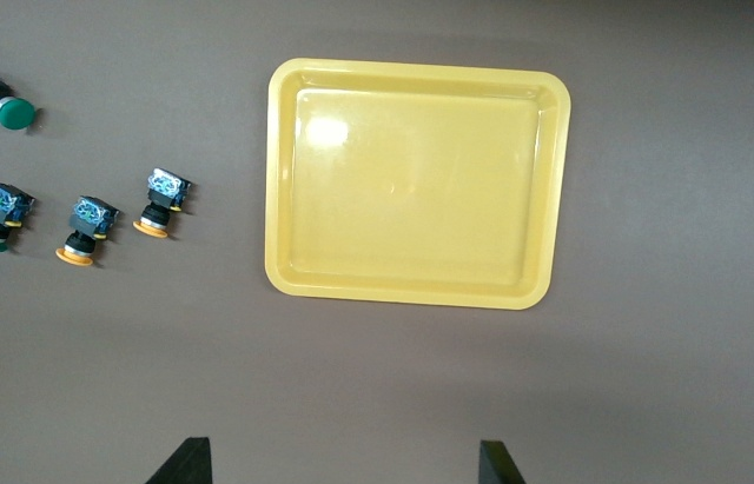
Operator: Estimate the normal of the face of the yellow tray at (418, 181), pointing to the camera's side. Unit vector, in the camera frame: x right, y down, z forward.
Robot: [-0.03, 0.07, -1.00]
